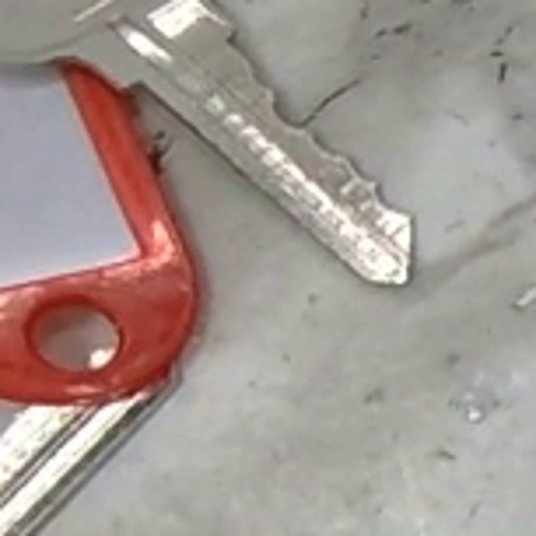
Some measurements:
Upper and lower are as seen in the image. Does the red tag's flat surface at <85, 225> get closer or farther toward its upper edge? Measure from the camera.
Farther
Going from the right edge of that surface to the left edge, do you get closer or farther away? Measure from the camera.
Farther away
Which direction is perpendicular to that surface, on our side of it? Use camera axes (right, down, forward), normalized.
[-0.24, -0.17, -0.96]
